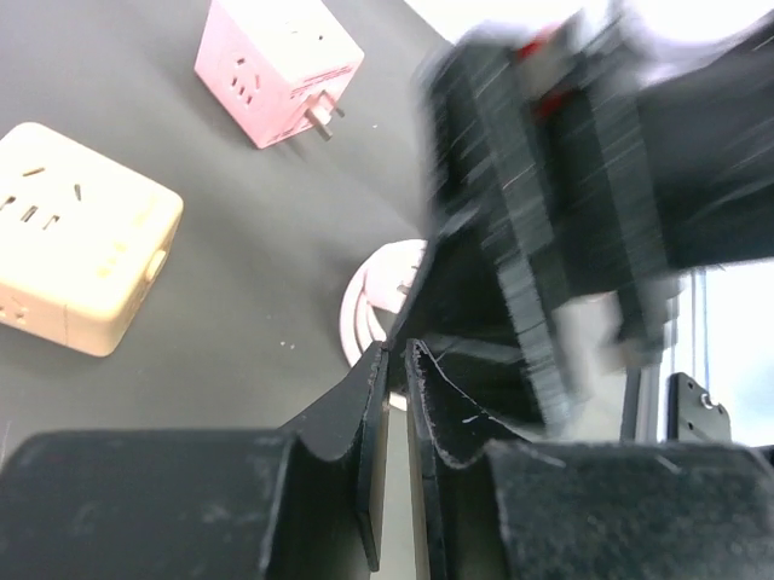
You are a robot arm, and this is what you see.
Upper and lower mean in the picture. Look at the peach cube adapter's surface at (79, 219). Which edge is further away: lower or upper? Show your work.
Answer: Normal (right, down, forward): [0.51, -0.38, -0.77]
Result: Upper.
